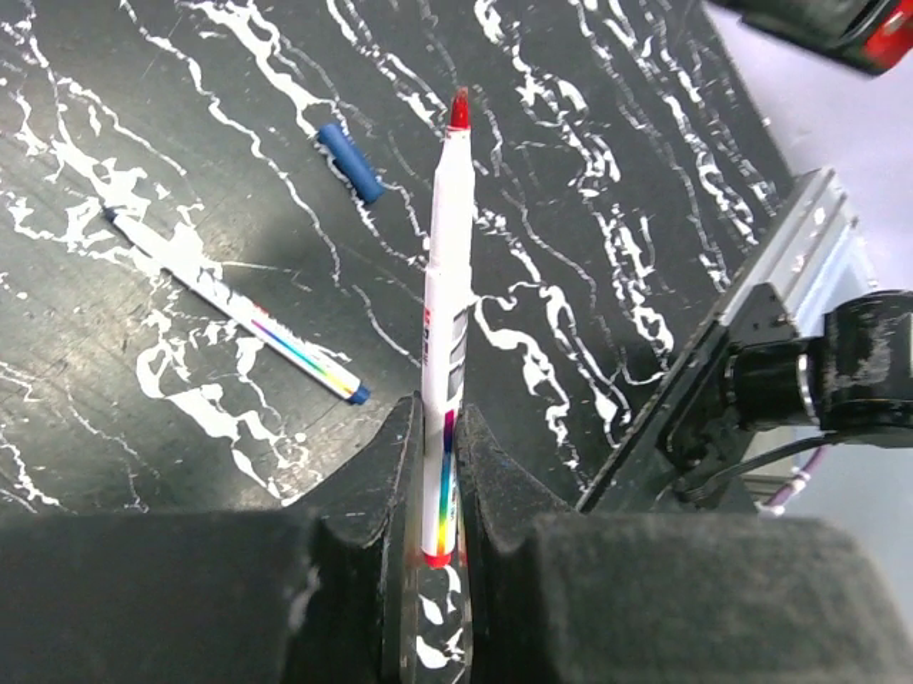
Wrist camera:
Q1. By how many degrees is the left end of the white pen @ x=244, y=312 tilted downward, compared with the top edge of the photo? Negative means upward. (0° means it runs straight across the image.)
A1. -36

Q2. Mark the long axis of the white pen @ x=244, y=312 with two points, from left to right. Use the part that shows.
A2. x=103, y=210 and x=365, y=400

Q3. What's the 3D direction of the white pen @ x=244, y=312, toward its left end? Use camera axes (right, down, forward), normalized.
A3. [-0.74, -0.60, -0.31]

